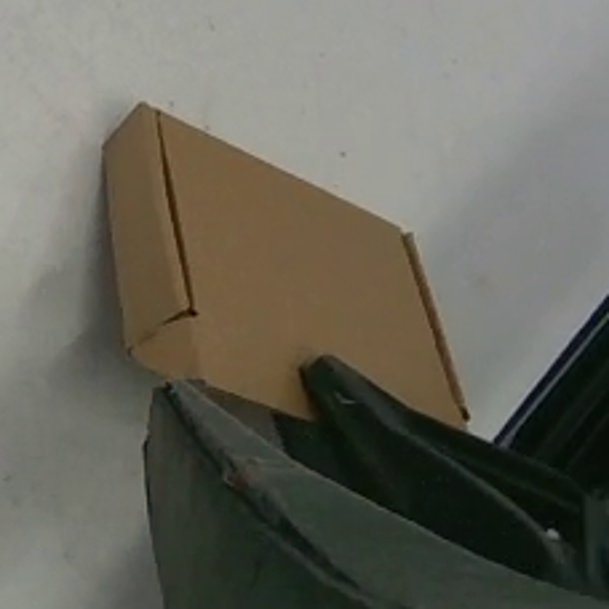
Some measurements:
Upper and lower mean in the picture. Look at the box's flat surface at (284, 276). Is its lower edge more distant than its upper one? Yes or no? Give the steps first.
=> Normal (right, down, forward): [0.66, -0.51, -0.54]
Result: no
